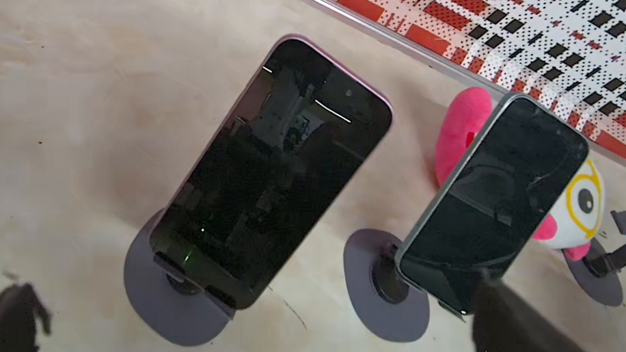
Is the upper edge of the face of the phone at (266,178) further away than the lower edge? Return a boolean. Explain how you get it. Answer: Normal (right, down, forward): (0.01, 0.47, -0.88)
Result: false
